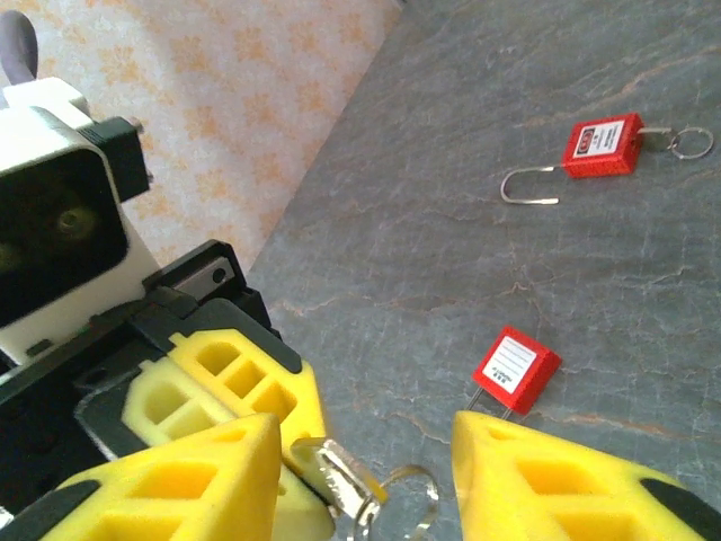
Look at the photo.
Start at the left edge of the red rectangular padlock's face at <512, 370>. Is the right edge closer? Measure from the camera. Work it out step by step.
Normal (right, down, forward): (-0.69, -0.43, -0.59)
Result: Yes.

